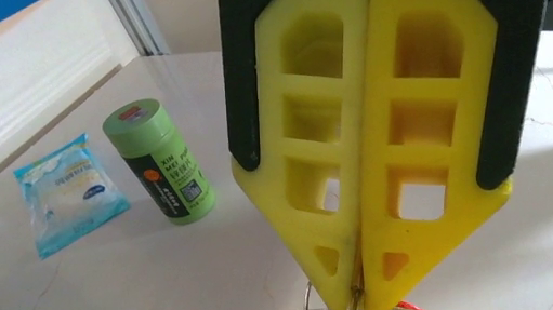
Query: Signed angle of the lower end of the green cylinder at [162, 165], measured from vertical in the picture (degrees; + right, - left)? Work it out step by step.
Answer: Ends: lower [199, 218]; upper [123, 106]
Result: 34
